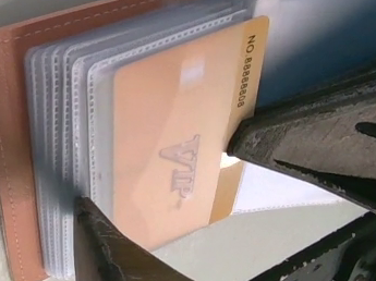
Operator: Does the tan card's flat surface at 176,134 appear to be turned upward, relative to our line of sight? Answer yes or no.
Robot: No
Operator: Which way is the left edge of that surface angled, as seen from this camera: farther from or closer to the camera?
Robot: Closer to the camera
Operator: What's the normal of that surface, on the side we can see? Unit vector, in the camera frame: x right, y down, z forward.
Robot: (0.63, 0.48, -0.60)
